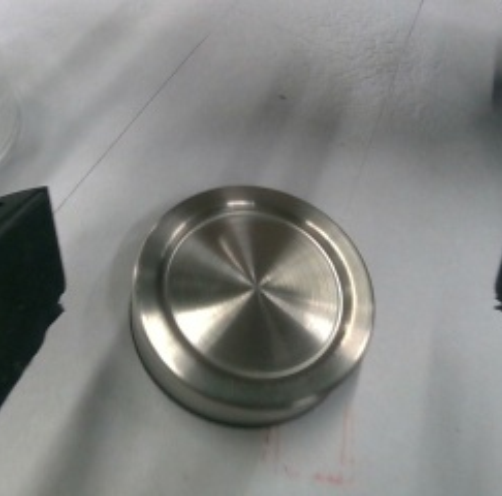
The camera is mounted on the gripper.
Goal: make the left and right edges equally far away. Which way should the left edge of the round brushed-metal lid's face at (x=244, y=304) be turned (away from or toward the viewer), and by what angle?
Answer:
Turn it 12° away from the viewer
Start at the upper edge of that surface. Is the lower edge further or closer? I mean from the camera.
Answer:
Closer
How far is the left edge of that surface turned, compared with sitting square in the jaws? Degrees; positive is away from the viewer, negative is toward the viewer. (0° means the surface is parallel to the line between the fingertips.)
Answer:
-12
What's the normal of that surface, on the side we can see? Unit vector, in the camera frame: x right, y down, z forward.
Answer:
x=0.20, y=-0.47, z=-0.86
